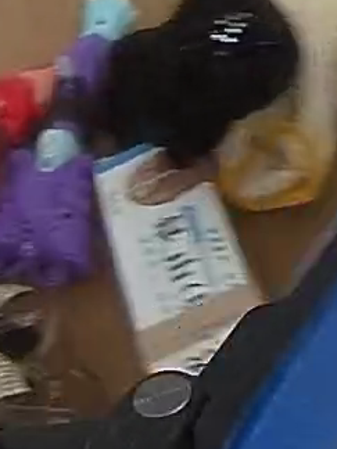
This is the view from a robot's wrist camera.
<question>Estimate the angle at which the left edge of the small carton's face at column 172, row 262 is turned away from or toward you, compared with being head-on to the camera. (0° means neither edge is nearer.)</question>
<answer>away by 20°</answer>
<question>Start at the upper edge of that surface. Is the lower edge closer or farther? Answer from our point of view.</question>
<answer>closer</answer>
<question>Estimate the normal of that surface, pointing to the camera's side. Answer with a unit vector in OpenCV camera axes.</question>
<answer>[-0.29, -0.56, -0.78]</answer>
